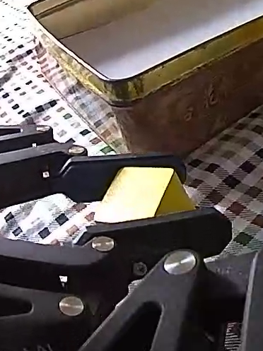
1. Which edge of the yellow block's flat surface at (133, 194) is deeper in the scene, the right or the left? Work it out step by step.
Normal (right, down, forward): (-0.41, -0.74, -0.53)
Result: Left
